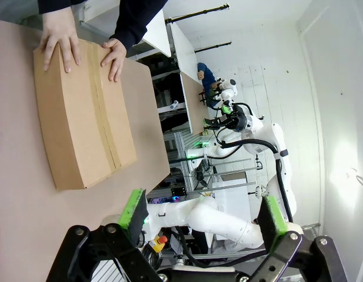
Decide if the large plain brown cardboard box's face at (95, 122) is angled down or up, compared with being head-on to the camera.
up
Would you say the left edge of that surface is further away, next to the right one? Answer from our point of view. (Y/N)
N
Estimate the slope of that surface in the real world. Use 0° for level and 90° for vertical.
1°
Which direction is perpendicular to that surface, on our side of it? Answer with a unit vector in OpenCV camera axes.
[0.94, -0.17, -0.31]
